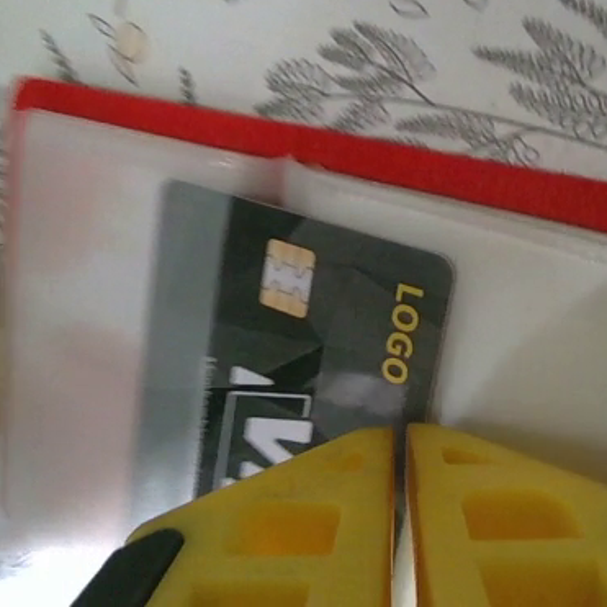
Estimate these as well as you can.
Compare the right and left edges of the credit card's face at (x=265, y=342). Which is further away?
Left.
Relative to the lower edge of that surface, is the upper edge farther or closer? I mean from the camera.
Closer.
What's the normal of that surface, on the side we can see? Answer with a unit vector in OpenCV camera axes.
(-0.57, 0.18, -0.80)
